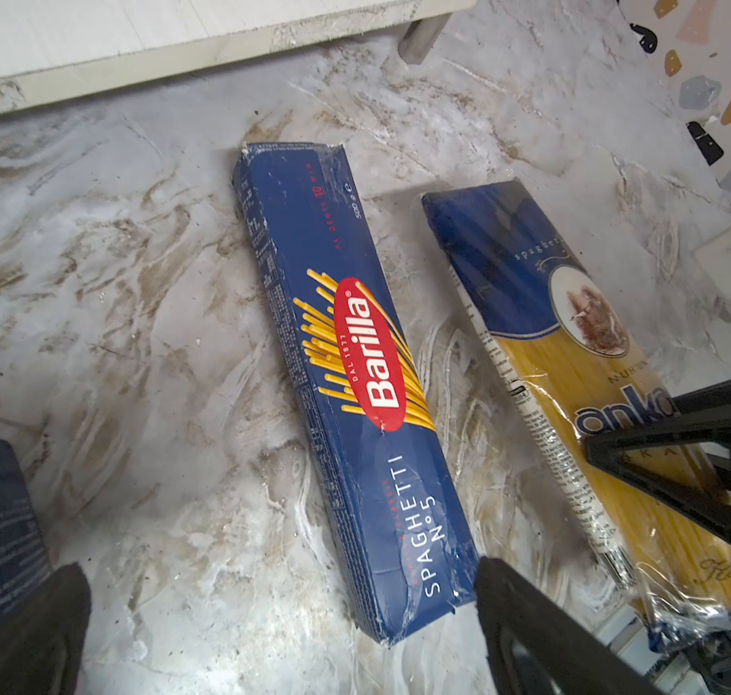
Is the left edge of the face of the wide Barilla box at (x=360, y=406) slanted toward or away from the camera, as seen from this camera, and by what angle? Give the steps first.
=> Normal (right, down, forward): x=0.26, y=-0.20, z=-0.95
Result: toward by 14 deg
